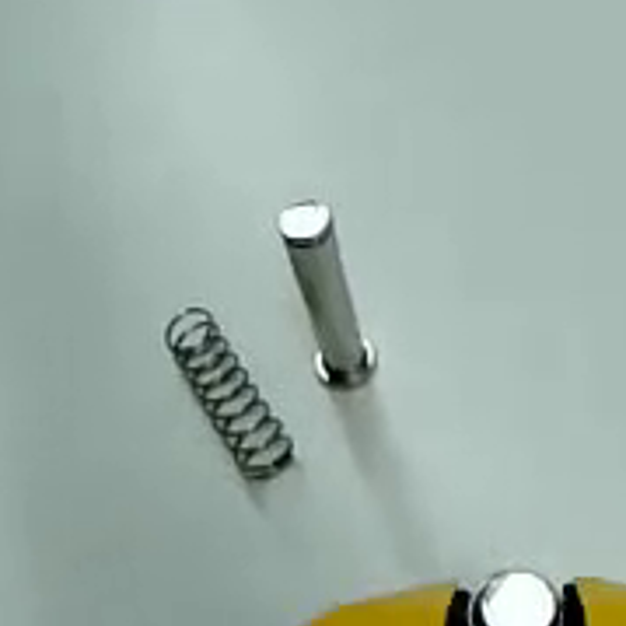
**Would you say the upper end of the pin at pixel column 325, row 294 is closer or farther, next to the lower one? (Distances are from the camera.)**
closer

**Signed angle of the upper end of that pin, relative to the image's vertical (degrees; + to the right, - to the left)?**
-16

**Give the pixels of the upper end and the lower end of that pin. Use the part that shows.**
column 300, row 202 and column 352, row 386

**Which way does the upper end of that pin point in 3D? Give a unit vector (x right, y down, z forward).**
x=-0.19, y=-0.60, z=-0.78

